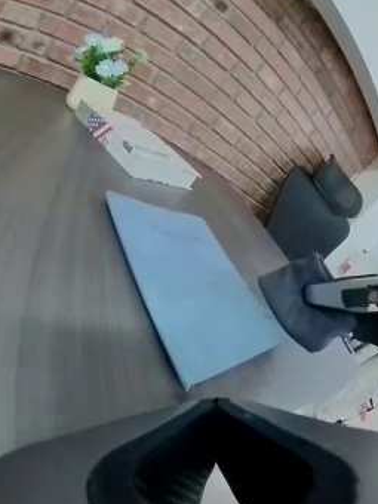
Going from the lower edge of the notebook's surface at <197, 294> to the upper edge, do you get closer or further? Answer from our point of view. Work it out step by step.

Normal (right, down, forward): x=0.55, y=-0.68, z=-0.48
Result: further

